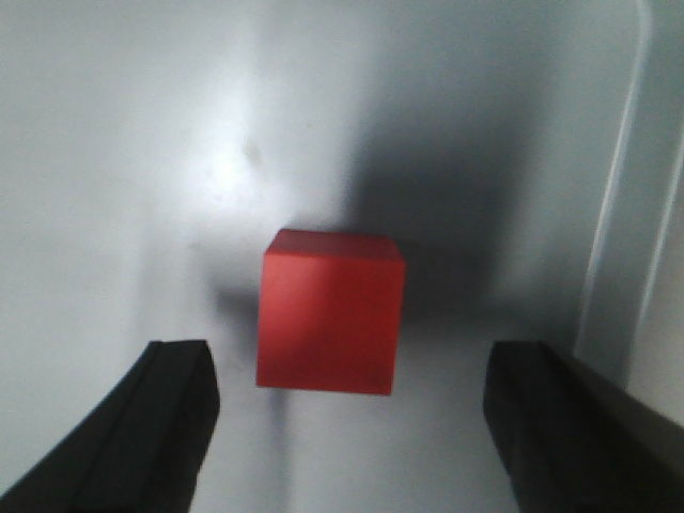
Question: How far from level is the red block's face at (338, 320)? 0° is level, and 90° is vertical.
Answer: 3°

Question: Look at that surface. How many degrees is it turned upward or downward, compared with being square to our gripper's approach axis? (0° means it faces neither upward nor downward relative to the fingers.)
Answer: 14° up

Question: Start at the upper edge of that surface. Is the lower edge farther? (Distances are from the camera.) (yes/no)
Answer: yes

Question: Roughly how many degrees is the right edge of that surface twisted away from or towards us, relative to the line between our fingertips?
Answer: 3° towards

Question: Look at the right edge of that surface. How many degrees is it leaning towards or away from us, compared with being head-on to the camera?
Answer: 2° towards

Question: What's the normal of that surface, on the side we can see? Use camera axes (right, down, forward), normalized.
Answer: x=-0.03, y=0.16, z=-0.99

